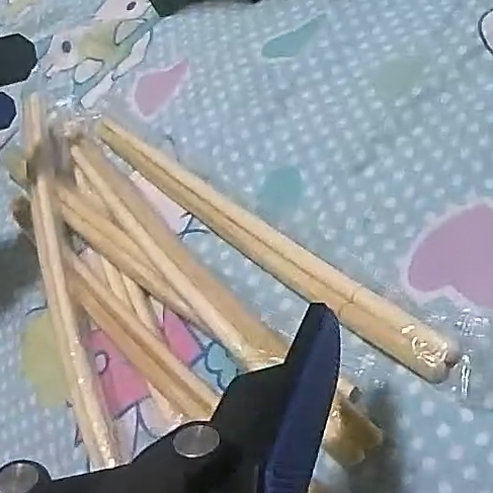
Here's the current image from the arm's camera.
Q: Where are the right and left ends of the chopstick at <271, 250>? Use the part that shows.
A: <453, 366> and <98, 122>
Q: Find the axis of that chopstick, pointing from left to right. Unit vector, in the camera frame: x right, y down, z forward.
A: [0.58, 0.41, -0.70]
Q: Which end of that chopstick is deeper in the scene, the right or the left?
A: The left end.
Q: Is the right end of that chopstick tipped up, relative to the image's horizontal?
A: No.
